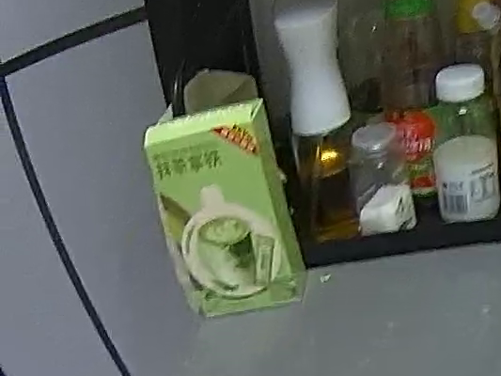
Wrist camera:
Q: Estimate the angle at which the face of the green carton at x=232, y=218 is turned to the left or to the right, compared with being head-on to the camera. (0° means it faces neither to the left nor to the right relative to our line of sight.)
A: To the left by 16°.
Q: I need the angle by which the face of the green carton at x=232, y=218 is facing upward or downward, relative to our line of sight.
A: Downward by 34°.
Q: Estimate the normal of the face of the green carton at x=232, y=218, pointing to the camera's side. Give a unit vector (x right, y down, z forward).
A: x=-0.22, y=0.50, z=-0.84
